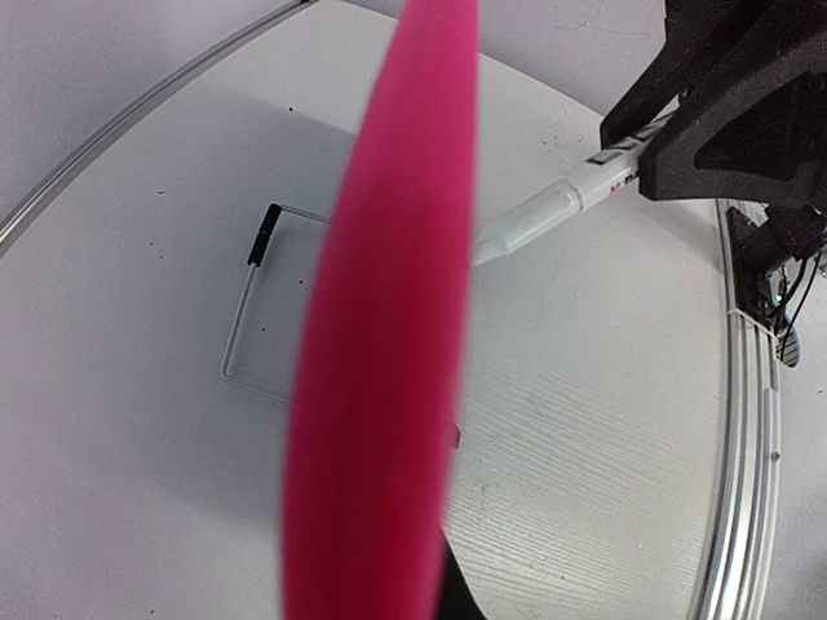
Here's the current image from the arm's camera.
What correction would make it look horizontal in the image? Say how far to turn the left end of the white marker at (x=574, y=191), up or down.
Turn it 35° up
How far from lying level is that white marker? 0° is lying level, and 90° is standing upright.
29°
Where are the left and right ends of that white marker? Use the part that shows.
(x=472, y=262) and (x=675, y=120)
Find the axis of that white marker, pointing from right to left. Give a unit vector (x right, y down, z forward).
(-0.82, 0.57, 0.04)
